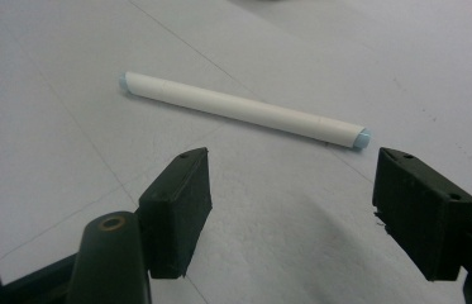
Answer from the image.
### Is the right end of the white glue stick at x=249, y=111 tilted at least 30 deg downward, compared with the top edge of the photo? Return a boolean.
false

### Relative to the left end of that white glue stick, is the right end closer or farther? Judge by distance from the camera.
closer

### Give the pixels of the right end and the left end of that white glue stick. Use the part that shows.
x=369, y=140 and x=120, y=79

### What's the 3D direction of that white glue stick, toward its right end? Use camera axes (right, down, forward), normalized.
[0.94, 0.25, -0.22]

